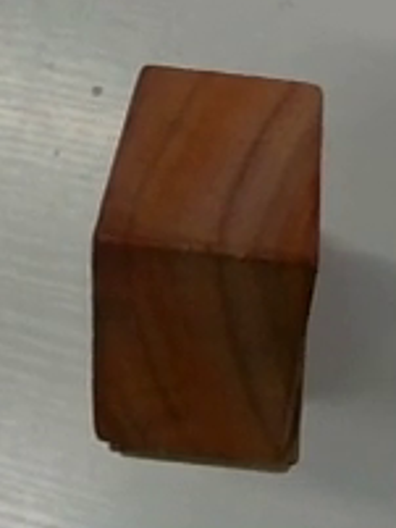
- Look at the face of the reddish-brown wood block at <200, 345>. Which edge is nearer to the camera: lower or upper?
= upper
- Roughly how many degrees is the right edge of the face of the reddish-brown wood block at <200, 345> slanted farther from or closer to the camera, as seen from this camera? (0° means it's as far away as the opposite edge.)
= closer by 5°
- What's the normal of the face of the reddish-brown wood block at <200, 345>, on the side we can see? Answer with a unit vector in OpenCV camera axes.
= [-0.09, 0.41, -0.91]
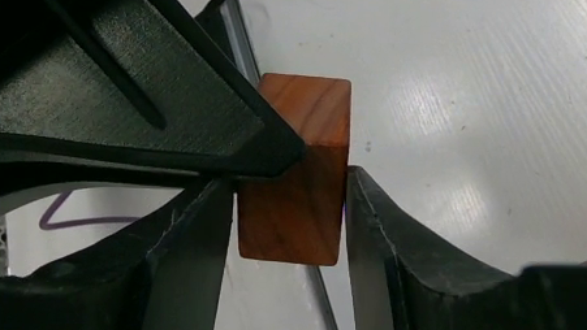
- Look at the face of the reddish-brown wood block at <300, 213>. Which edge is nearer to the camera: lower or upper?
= upper
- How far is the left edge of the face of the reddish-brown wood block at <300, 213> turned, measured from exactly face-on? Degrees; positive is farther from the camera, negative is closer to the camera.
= 4
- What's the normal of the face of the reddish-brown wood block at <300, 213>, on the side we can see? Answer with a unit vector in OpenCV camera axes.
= [-0.07, 0.53, -0.85]
